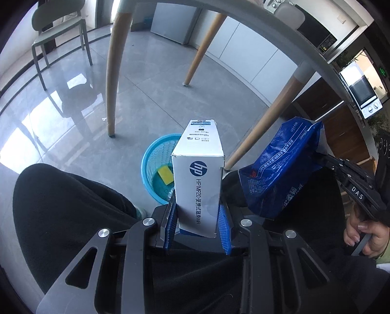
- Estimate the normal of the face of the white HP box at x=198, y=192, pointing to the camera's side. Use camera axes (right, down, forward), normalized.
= [-0.11, 0.39, -0.91]
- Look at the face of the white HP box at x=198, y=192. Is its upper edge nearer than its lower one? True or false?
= true
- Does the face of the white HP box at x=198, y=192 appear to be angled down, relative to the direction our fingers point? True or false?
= true
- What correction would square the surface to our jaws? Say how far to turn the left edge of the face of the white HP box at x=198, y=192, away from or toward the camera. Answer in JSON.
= {"turn": "toward", "degrees": 6}
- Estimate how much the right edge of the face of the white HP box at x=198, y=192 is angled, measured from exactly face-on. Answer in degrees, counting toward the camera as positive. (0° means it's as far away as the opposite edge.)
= 6
